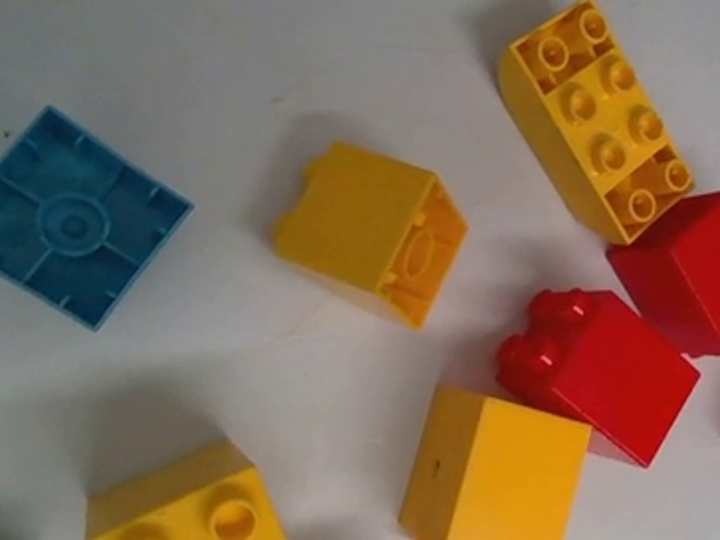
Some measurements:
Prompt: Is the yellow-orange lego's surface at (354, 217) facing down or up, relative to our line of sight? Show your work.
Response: Normal (right, down, forward): x=-0.38, y=-0.34, z=-0.86
Result: Up.

